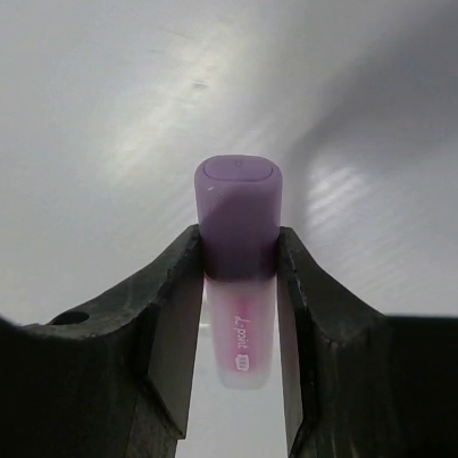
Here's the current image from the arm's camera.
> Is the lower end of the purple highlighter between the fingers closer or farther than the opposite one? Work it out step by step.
Ends: lower (244, 388); upper (237, 155)
Axis, upper to lower (right, down, forward): [0.04, 0.74, 0.67]
Result: farther
